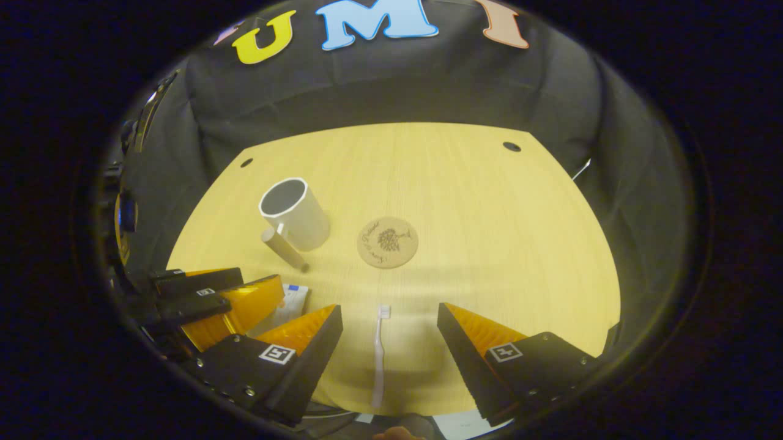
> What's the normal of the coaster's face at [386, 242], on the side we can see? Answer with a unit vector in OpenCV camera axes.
[-0.04, -0.60, -0.80]
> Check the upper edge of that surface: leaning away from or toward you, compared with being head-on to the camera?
Away
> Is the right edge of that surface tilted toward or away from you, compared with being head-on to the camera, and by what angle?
4° toward
